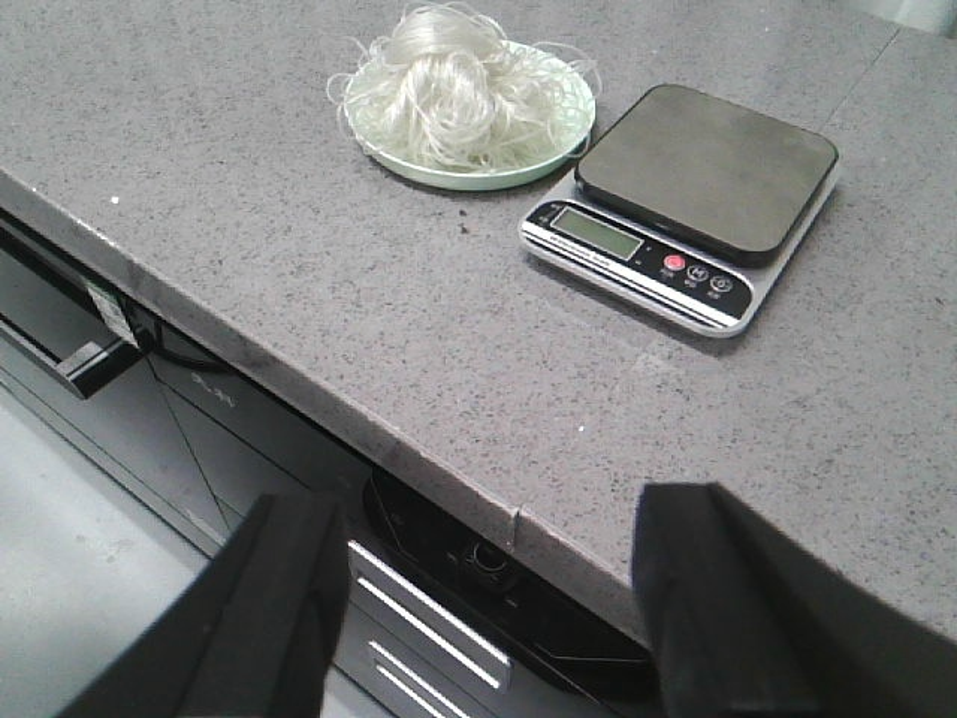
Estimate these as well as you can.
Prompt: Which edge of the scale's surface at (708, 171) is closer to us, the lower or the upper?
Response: the lower edge

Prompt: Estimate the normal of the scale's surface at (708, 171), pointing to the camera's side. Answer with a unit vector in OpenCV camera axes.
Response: [0.03, -0.62, -0.78]

